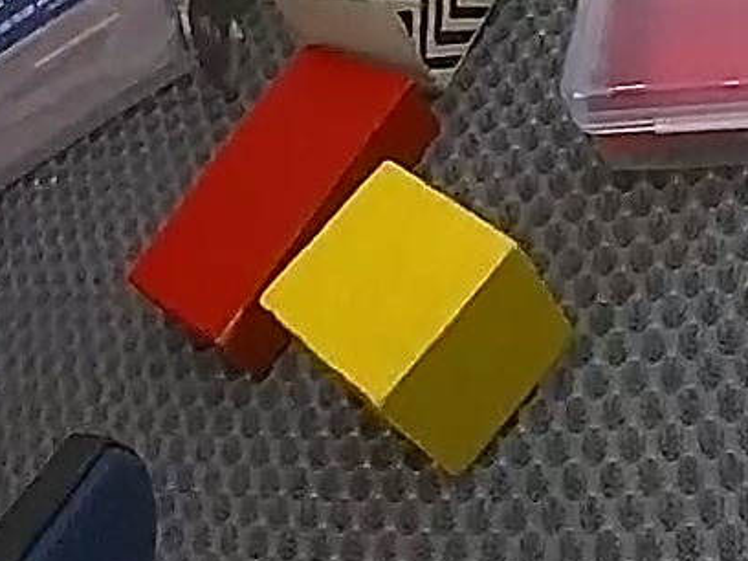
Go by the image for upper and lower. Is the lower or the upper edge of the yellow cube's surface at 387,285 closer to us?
the lower edge
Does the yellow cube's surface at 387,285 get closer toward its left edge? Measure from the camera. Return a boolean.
false
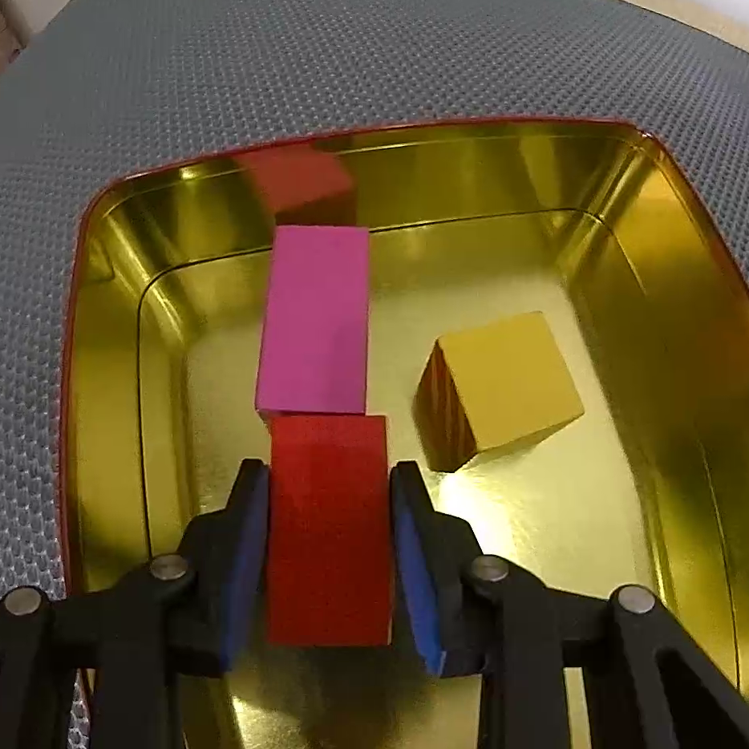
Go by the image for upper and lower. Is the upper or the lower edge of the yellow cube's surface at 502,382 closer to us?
the lower edge
